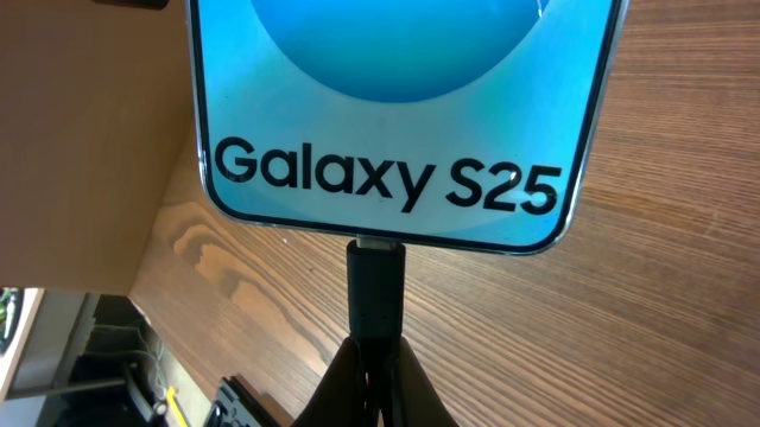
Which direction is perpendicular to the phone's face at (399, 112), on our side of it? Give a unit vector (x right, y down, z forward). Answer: [-0.13, 0.32, -0.94]
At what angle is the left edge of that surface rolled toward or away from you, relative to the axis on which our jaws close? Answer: 8 deg away from me.
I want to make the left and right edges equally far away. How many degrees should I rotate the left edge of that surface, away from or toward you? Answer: Turn it 5 deg toward me.
